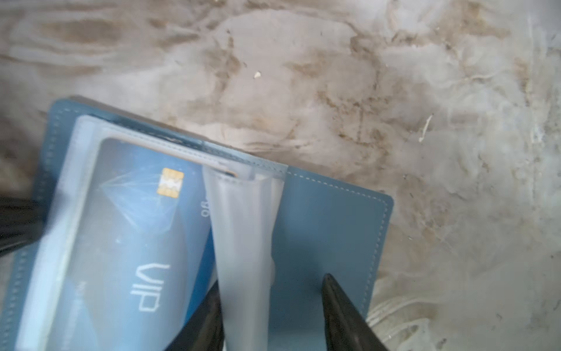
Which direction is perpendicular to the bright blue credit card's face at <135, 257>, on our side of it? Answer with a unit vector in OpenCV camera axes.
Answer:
(0.21, 0.08, -0.97)
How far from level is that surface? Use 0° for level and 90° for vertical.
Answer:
2°
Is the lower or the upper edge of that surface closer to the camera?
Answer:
the upper edge
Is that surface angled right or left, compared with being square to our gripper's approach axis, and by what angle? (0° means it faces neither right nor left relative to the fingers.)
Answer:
12° right
